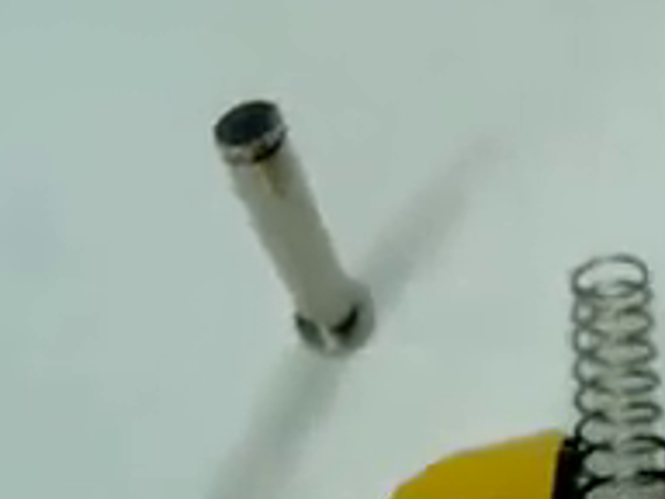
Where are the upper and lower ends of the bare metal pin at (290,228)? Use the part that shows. (238,105) and (350,348)
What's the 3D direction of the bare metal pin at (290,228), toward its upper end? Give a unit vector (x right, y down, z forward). [-0.24, -0.57, -0.78]
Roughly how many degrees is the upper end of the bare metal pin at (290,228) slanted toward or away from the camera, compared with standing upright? 1 degree toward
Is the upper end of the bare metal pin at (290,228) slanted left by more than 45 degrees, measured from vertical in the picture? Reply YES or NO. NO
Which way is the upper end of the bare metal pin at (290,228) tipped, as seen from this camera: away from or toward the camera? Toward
